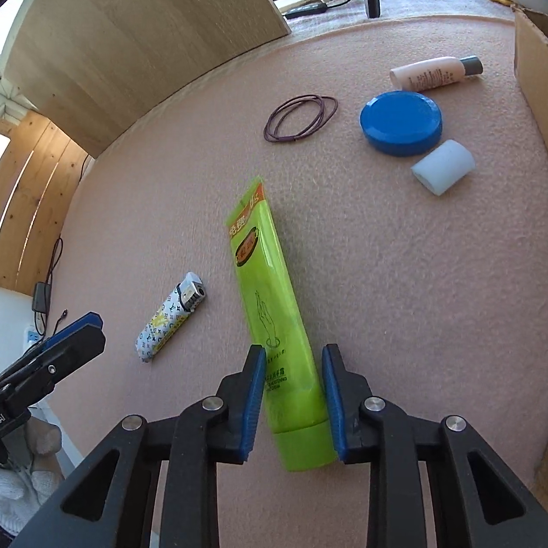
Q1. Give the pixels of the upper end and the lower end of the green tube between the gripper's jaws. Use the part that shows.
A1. (241, 180) and (315, 467)

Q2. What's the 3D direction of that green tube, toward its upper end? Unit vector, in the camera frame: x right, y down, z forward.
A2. [-0.23, -0.86, 0.46]

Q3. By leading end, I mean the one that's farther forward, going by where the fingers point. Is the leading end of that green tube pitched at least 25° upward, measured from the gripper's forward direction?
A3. yep

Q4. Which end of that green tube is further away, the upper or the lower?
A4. the upper end

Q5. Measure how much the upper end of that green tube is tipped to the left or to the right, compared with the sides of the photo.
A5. to the left by 14°

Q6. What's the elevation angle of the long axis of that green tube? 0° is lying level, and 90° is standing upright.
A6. 2°

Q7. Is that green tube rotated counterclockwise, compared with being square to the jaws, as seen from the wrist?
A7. yep

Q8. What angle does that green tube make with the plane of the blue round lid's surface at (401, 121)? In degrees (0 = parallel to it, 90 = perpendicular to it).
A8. 5°

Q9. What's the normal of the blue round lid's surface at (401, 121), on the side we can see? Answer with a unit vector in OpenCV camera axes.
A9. [-0.51, -0.22, -0.83]

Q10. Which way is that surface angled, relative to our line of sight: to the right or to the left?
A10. to the left

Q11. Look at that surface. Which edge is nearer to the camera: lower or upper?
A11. the lower edge

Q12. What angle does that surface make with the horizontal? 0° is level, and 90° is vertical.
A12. 2°

